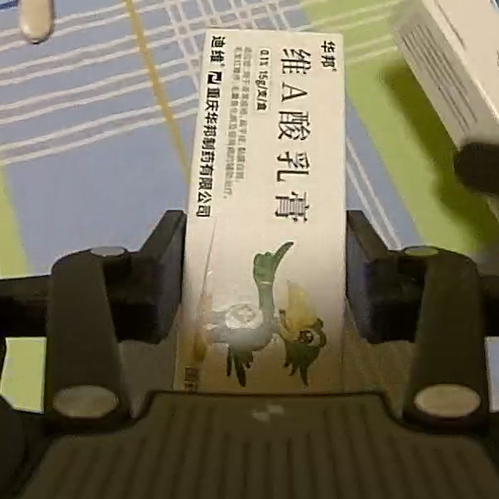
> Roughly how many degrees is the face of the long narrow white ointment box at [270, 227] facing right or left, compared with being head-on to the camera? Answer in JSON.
{"direction": "right", "degrees": 2}
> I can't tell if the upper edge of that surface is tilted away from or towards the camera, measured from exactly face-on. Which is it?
away
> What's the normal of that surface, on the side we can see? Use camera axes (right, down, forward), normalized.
x=0.00, y=-0.25, z=-0.97
